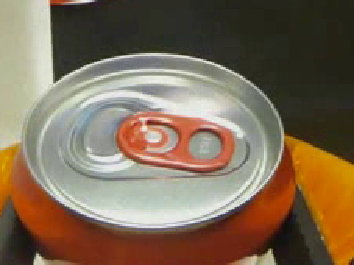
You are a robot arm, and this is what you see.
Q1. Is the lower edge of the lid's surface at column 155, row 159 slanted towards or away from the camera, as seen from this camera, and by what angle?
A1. 21 degrees towards.

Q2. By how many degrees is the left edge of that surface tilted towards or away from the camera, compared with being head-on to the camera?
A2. 1 degree towards.

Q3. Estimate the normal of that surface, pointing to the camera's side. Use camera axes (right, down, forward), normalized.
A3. [0.06, -0.42, -0.91]

